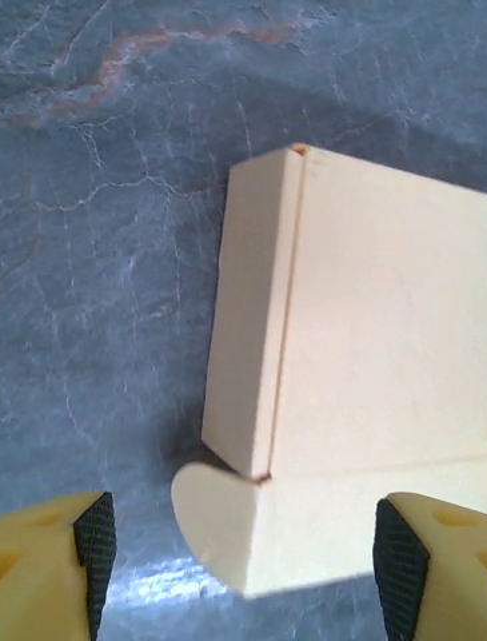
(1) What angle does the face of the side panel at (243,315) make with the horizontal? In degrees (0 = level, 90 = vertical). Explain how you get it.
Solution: Normal (right, down, forward): (-0.89, -0.08, -0.46)
Up: (0.47, 0.09, -0.88)
Result: 89 degrees
